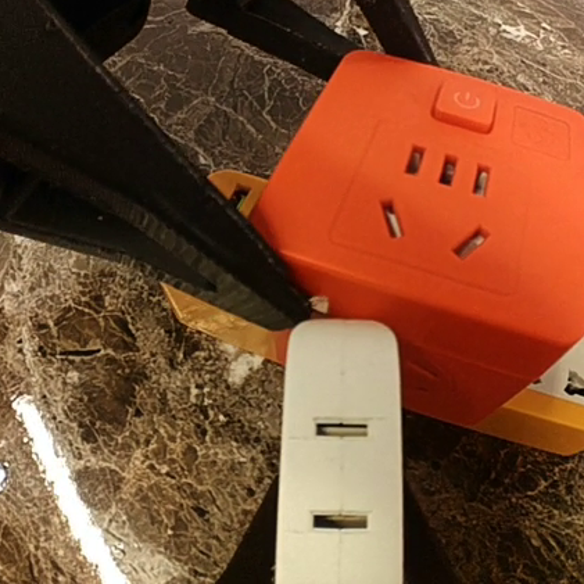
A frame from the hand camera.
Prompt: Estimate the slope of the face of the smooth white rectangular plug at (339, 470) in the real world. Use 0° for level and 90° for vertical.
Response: 5°.

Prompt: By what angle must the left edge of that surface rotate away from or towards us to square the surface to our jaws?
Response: Turn it towards us by 1°.

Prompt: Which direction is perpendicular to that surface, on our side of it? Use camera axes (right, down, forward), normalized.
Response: [-0.10, -0.45, -0.88]

